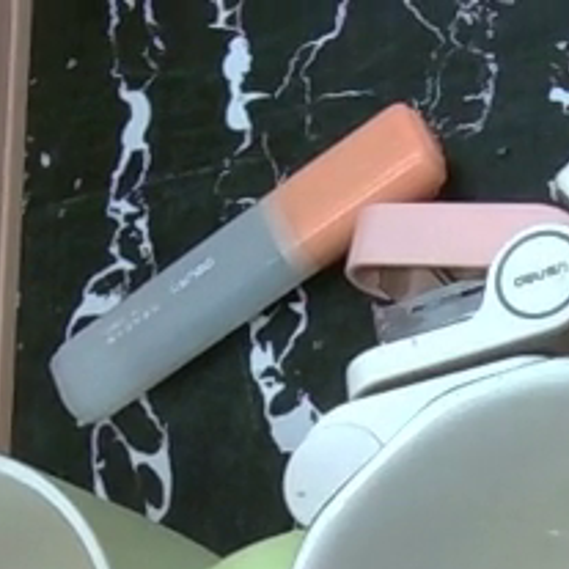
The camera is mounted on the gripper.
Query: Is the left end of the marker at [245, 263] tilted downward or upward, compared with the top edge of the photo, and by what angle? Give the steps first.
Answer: Ends: left [61, 400]; right [428, 128]
Result: 37° down.
